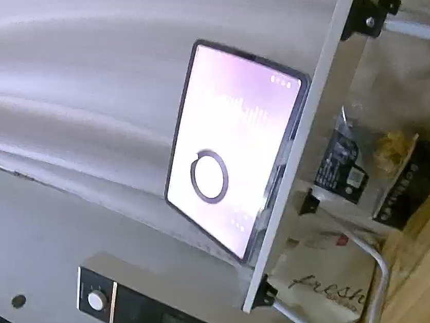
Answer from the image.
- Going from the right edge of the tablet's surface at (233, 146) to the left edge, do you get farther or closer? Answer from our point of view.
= farther
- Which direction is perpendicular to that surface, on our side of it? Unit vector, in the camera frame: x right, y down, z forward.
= (-0.75, 0.12, -0.65)
